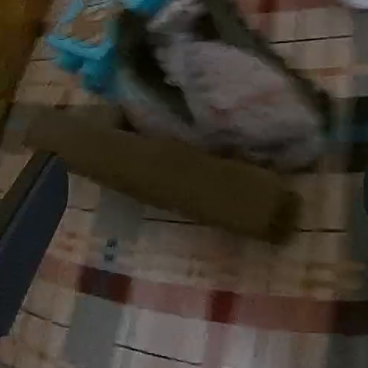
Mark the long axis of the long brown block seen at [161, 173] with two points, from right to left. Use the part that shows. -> [300, 216] and [26, 121]
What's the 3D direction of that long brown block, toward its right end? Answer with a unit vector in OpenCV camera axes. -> [0.82, 0.28, -0.50]
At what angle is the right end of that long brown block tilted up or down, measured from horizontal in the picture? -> 19° down.
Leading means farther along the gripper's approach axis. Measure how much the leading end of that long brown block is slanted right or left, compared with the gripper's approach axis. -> 59° left.
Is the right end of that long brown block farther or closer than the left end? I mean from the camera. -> Closer.
